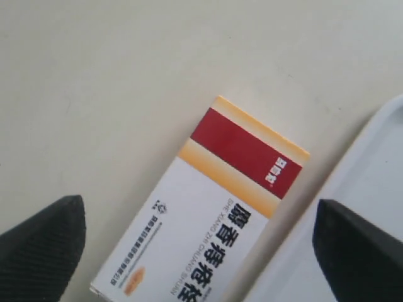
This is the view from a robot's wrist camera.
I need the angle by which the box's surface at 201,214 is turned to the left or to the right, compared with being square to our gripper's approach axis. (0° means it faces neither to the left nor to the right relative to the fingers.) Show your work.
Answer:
Normal (right, down, forward): [-0.08, -0.06, -1.00]
Fingers: [0.00, -0.39, 0.92]
Result: 5 degrees to the left
